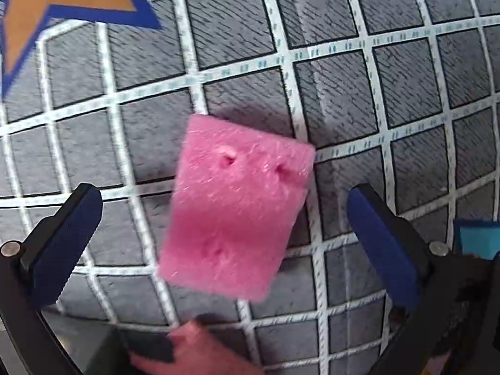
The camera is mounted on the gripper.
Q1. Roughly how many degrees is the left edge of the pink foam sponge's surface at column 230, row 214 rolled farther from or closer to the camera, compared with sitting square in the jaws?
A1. Farther by 7 deg.

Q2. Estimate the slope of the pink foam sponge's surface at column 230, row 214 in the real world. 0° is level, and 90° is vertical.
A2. 1 deg.

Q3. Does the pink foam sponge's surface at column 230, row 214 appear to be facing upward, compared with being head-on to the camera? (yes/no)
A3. No.

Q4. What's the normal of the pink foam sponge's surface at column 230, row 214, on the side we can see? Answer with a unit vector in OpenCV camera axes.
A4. (-0.03, 0.28, -0.96)

